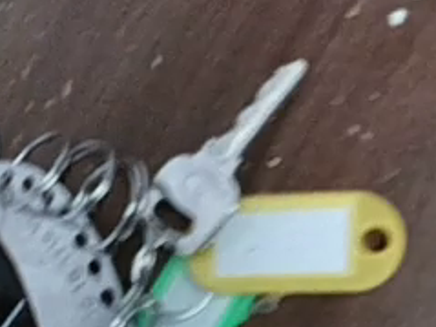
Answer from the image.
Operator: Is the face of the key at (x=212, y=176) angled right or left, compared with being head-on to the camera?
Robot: Left.
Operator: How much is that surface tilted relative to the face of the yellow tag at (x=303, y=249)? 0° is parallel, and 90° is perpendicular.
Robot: 2°.
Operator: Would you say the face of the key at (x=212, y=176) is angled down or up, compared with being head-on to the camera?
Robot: Up.
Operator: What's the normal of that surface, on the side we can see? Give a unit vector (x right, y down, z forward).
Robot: [-0.25, -0.33, -0.91]
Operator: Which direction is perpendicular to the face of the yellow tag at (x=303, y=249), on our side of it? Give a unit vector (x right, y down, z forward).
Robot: [-0.28, -0.30, -0.91]
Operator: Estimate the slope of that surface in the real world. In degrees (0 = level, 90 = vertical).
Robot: 2°.
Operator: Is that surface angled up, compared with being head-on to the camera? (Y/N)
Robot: Y
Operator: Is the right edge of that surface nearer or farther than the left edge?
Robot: Nearer.
